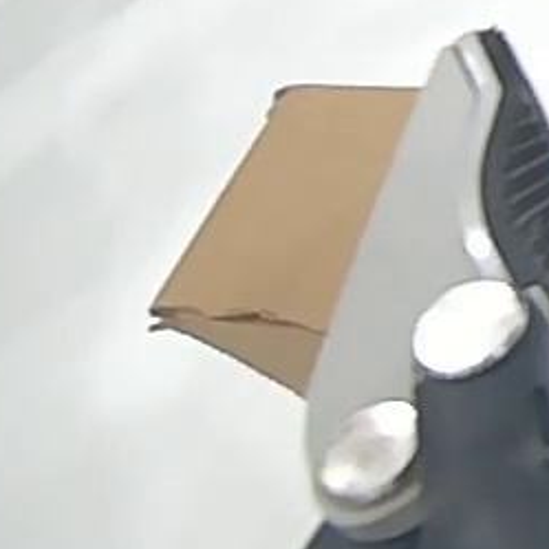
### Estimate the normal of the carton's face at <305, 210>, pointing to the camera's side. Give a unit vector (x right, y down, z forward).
[-0.70, -0.38, -0.60]

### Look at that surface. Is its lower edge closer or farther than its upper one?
closer

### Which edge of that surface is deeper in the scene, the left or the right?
left

